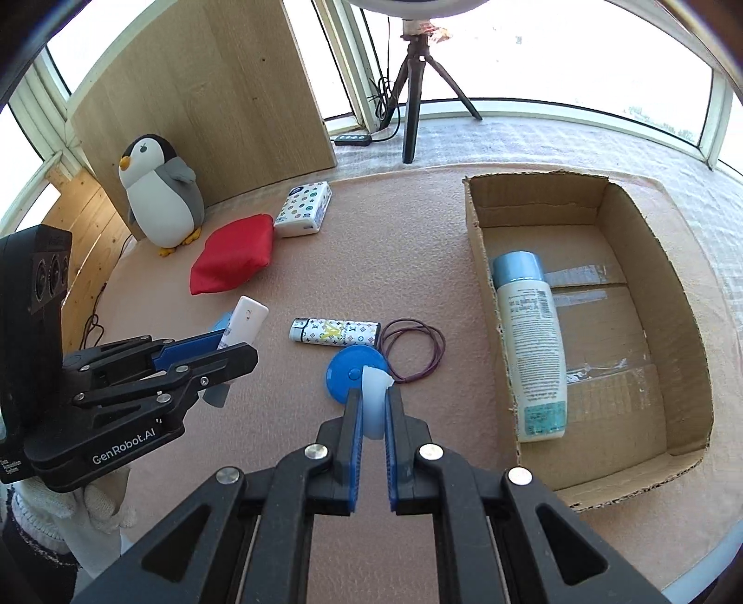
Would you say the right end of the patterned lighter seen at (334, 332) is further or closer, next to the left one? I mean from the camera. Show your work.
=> Ends: right (379, 333); left (289, 331)
Axis, left to right (right, down, forward): x=0.96, y=-0.01, z=-0.29
Result: Closer
